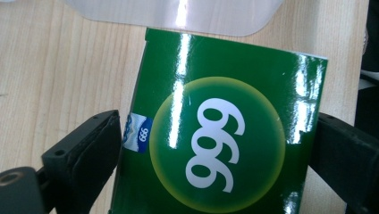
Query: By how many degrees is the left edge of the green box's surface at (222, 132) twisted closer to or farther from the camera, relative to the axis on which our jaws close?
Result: Farther by 4°.
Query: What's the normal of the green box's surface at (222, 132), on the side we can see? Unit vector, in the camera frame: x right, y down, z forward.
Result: (-0.07, -0.04, -1.00)
